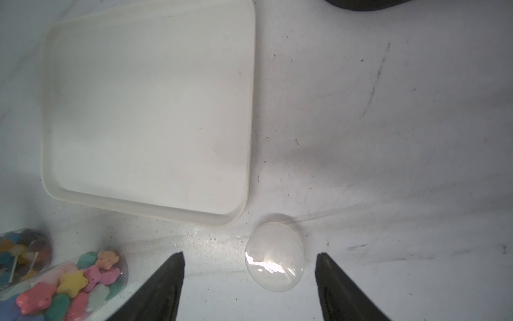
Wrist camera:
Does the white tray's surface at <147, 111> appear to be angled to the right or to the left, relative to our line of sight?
Left
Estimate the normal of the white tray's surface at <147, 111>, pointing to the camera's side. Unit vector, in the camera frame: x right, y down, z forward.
x=-0.23, y=0.03, z=-0.97
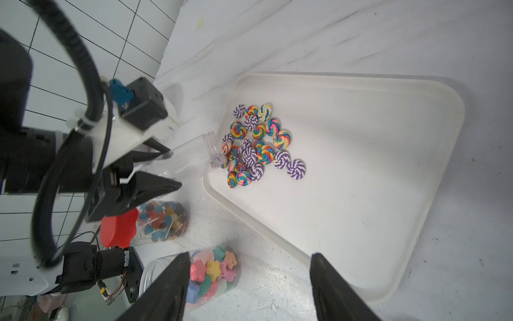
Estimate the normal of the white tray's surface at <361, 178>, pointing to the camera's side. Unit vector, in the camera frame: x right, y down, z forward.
x=-0.55, y=-0.20, z=-0.81
